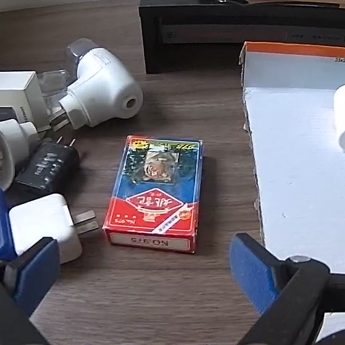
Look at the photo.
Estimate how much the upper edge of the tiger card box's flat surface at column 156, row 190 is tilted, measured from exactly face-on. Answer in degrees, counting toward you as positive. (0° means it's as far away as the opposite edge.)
-40

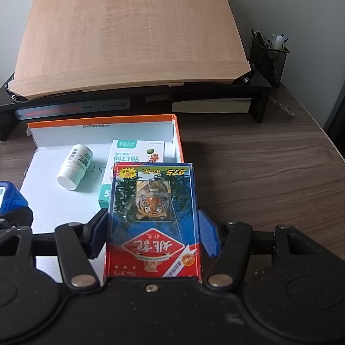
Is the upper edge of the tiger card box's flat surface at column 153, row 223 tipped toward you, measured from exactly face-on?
no

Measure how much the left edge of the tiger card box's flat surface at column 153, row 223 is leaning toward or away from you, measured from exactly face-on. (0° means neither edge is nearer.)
toward me by 1 degree

